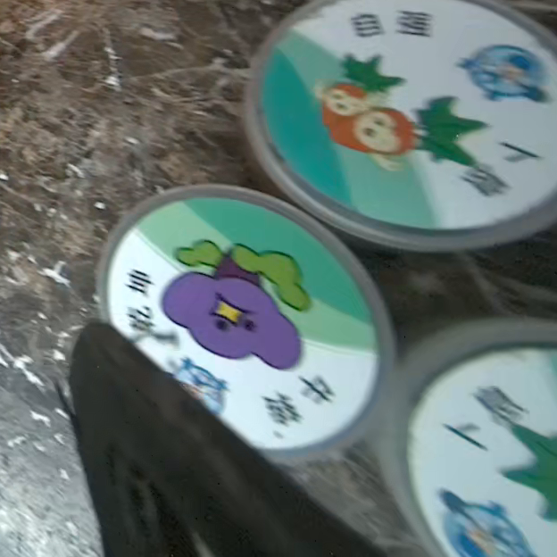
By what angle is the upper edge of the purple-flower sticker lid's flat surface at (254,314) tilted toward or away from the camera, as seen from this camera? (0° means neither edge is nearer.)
toward by 2°
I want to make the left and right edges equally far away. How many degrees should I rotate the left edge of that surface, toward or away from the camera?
turn it away from the camera by 1°
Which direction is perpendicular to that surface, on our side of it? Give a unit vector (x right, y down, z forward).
x=0.04, y=-0.01, z=-1.00
